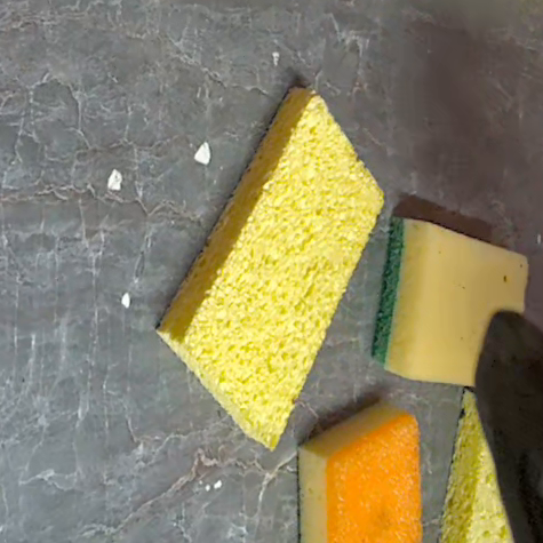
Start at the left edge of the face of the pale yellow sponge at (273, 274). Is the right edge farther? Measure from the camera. Yes.
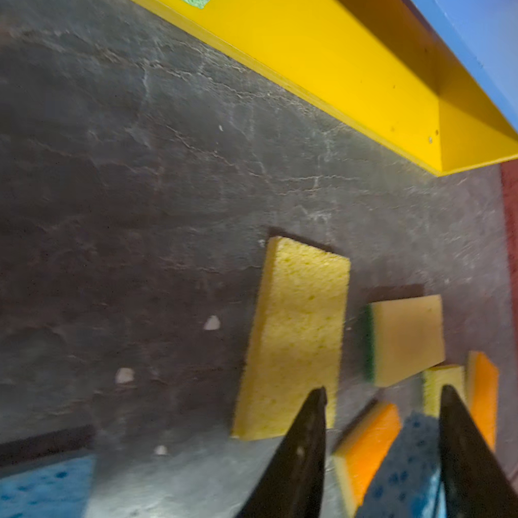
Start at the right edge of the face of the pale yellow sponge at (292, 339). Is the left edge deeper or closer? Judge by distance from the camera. Closer.
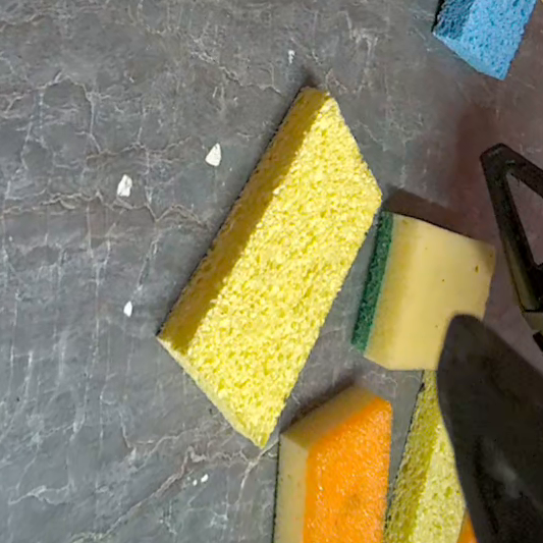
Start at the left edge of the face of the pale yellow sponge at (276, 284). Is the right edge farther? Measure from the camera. Yes.
